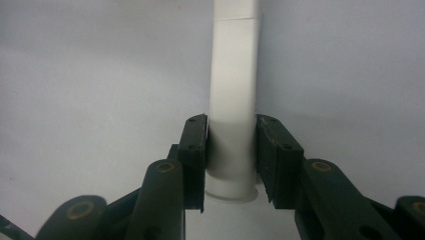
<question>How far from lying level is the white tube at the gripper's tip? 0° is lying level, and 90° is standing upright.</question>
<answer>1 degree</answer>
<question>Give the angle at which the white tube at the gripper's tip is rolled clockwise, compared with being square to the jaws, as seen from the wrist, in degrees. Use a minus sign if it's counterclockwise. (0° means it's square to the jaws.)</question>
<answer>3</answer>
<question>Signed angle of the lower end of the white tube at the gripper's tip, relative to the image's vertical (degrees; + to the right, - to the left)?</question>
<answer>-3</answer>
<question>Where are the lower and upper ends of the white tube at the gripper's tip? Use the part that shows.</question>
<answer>[226, 201] and [237, 0]</answer>
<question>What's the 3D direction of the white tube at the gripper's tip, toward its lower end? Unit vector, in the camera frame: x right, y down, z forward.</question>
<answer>[-0.05, 0.99, 0.09]</answer>
